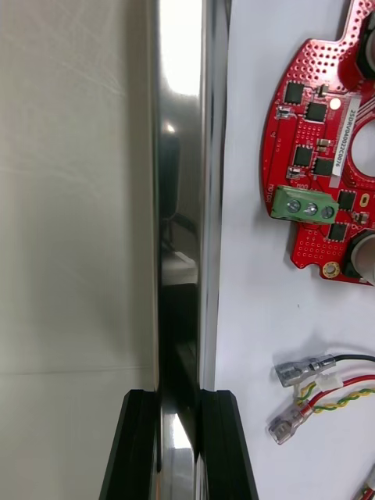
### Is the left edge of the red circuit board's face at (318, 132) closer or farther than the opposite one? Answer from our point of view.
closer

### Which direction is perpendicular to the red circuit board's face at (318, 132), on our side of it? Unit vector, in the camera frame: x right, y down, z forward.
(0.08, 0.26, -0.96)

